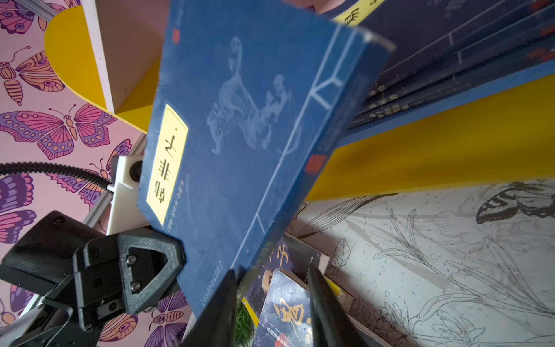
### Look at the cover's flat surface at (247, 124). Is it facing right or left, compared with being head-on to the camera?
left

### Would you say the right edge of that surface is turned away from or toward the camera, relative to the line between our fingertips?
toward the camera

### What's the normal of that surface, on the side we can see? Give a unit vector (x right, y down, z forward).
x=-0.64, y=0.17, z=-0.75

